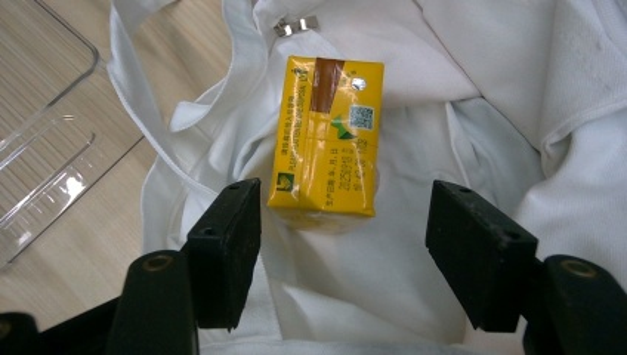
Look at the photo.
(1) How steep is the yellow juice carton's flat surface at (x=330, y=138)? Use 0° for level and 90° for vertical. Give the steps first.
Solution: Normal (right, down, forward): x=0.00, y=-0.21, z=-0.98
Up: x=0.00, y=-0.23, z=-0.97
Result: 1 deg
